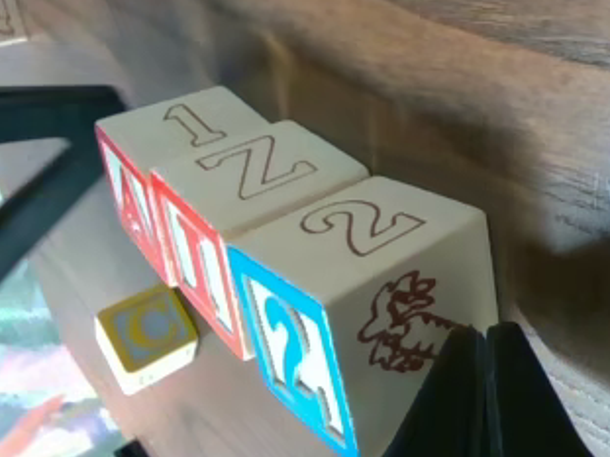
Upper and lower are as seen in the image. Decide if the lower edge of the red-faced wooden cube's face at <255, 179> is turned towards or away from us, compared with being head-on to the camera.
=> Towards
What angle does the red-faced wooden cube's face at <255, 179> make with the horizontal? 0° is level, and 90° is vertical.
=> 90°
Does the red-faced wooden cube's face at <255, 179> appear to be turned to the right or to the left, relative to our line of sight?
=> Left
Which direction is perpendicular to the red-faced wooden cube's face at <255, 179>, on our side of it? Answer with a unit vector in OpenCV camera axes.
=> (-0.13, -0.81, -0.57)
